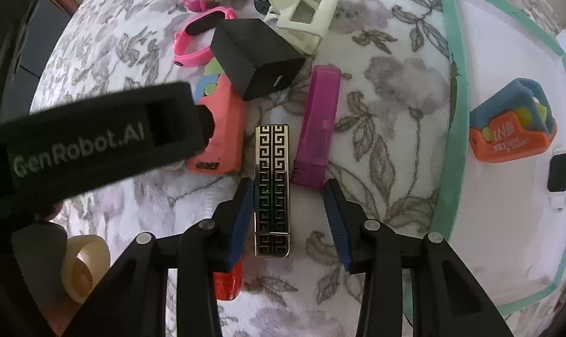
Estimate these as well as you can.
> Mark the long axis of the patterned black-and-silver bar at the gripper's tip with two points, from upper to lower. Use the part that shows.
(272,124) and (272,257)
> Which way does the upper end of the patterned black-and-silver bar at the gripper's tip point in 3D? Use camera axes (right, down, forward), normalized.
[0.00, -0.99, 0.11]
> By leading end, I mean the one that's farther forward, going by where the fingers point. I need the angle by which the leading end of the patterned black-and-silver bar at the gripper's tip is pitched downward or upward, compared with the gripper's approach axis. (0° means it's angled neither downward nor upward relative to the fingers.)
58° up
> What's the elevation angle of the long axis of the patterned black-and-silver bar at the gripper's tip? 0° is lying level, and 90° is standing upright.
1°
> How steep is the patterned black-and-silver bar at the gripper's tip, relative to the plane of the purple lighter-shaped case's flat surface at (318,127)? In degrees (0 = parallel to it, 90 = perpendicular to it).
3°
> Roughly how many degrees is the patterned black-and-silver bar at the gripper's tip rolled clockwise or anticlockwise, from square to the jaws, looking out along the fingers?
0°
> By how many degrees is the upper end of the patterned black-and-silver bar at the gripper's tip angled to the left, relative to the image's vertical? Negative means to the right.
0
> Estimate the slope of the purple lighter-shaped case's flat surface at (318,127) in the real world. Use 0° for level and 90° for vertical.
1°
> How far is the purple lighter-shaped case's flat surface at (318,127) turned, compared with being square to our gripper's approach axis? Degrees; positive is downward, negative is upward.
-29
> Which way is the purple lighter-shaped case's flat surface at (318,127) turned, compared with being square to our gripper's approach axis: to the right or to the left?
left
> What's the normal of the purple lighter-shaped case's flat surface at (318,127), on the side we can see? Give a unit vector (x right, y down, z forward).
[-0.18, -0.06, -0.98]
